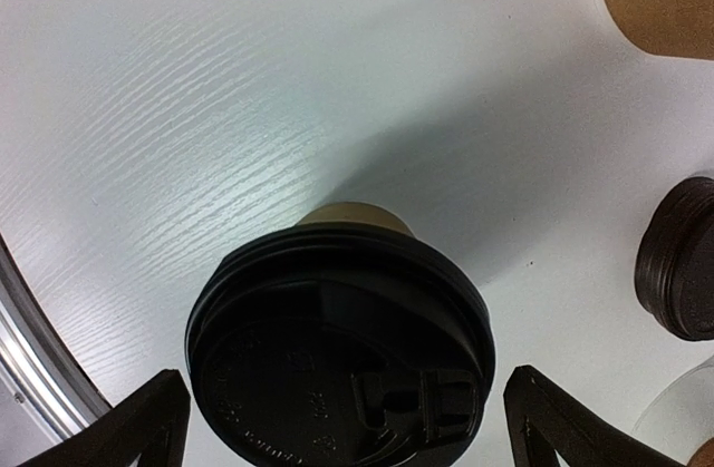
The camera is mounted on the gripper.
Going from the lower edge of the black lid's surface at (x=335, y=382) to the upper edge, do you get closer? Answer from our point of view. yes
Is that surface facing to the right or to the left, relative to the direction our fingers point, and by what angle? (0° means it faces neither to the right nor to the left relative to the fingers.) 5° to the left
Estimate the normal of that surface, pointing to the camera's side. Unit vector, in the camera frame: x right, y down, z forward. (-0.06, 0.34, -0.94)
